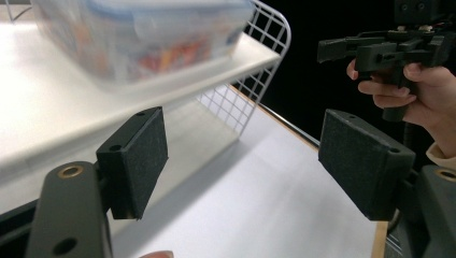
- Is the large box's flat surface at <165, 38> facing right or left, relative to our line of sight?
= right
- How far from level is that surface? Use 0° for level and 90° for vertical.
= 89 deg
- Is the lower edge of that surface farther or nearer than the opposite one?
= farther
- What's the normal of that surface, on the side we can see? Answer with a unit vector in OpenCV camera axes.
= (0.70, 0.65, -0.29)
